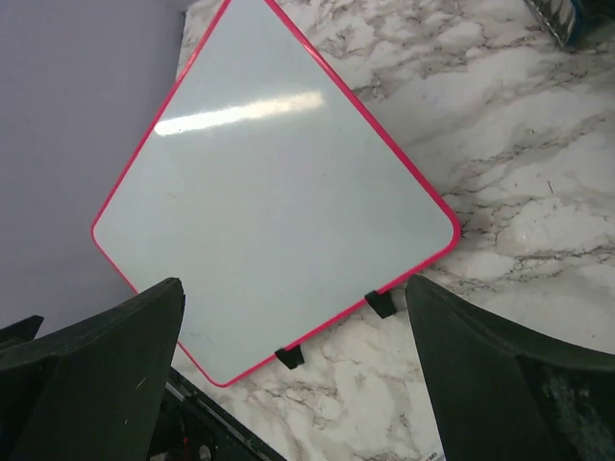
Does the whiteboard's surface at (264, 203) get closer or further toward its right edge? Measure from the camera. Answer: Closer
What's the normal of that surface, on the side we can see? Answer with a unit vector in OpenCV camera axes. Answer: x=-0.42, y=0.35, z=-0.84
